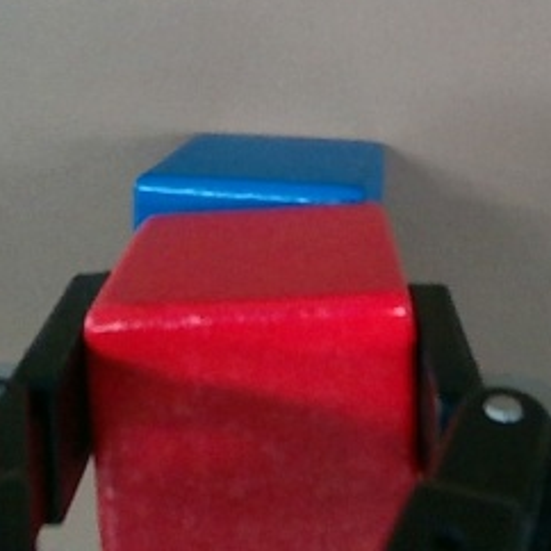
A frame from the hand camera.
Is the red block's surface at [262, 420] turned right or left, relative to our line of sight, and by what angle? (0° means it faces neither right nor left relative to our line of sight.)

Left by 2°.

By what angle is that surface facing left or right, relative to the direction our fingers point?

Right by 2°.

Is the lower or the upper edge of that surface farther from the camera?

Lower.

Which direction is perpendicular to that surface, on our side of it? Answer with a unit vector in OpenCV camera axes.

[-0.02, 0.36, -0.93]

